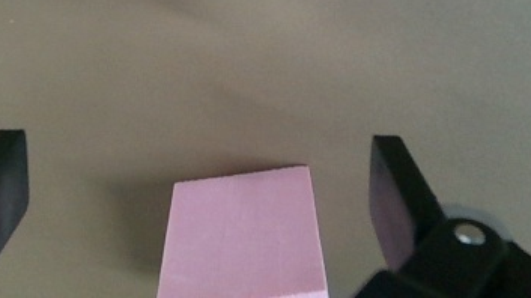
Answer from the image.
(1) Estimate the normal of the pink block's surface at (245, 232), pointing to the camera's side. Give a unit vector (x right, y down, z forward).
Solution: (-0.13, -0.75, -0.65)
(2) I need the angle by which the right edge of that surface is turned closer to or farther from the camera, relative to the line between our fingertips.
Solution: closer by 8°
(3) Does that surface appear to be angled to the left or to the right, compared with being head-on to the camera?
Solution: left
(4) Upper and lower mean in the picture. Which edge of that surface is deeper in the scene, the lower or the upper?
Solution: upper
